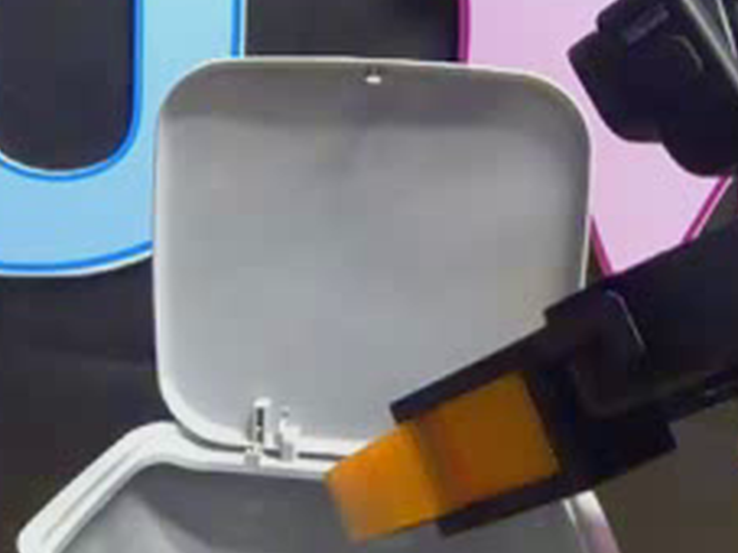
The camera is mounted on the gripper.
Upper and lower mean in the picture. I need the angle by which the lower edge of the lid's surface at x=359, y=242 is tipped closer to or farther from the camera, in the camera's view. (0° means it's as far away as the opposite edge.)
farther from the camera by 7°
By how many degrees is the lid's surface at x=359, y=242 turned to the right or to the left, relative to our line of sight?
to the left by 1°
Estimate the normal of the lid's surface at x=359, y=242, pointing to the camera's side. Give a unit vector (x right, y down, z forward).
[-0.01, 0.17, -0.99]
